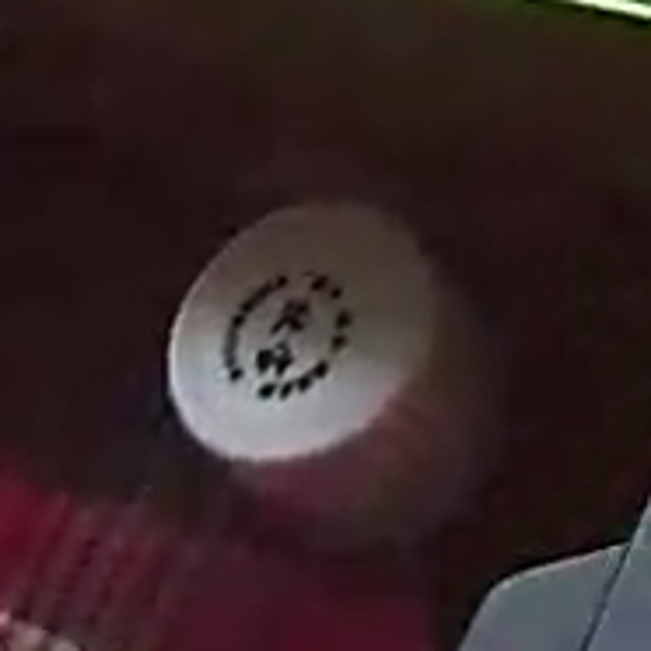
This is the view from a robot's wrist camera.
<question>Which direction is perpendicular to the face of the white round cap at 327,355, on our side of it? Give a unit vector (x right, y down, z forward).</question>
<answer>(-0.45, -0.52, -0.73)</answer>
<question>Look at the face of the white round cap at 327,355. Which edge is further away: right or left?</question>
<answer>The left edge</answer>
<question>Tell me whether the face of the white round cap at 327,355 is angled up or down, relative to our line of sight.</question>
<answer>Up</answer>
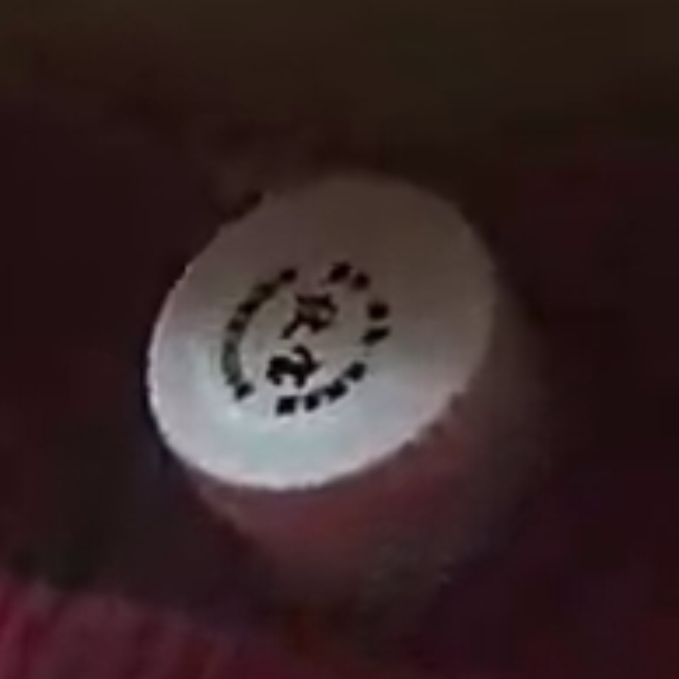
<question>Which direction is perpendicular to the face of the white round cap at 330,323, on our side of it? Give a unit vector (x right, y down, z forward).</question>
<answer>(-0.37, -0.55, -0.75)</answer>
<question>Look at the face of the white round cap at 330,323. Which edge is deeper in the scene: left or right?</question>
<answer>The left edge</answer>
